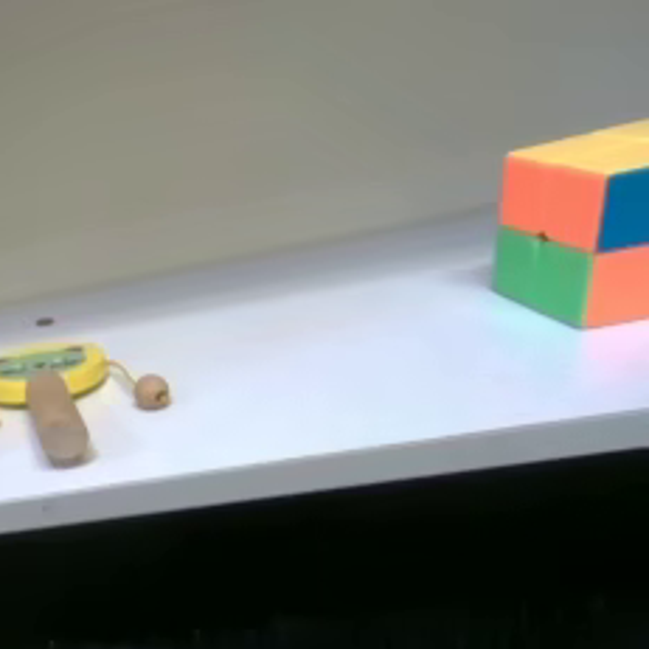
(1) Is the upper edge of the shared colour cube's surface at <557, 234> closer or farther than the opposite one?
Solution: closer
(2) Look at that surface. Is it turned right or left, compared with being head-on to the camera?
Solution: left
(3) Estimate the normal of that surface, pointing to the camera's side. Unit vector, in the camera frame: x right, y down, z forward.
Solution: x=-0.91, y=0.19, z=-0.36
